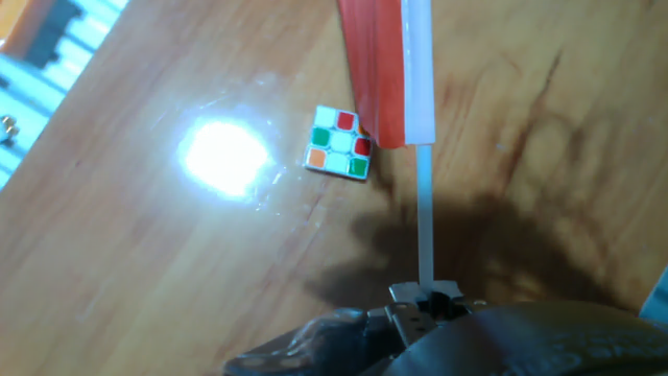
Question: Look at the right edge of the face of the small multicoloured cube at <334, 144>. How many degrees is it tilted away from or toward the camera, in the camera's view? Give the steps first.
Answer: Normal (right, down, forward): [0.09, 0.03, -1.00]
Result: Away from the camera by 5°.

